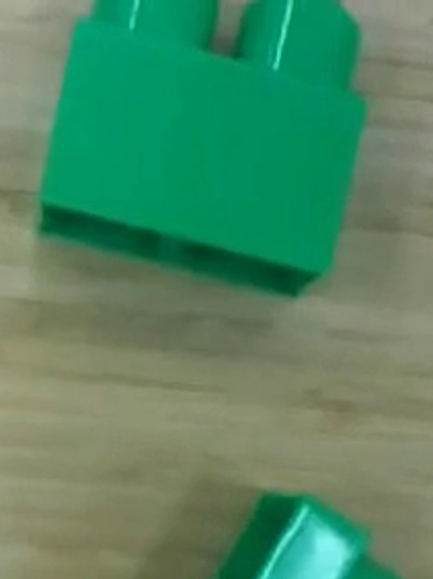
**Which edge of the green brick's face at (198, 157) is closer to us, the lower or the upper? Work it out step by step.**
Normal (right, down, forward): [0.12, -0.11, -0.99]
Result: Lower

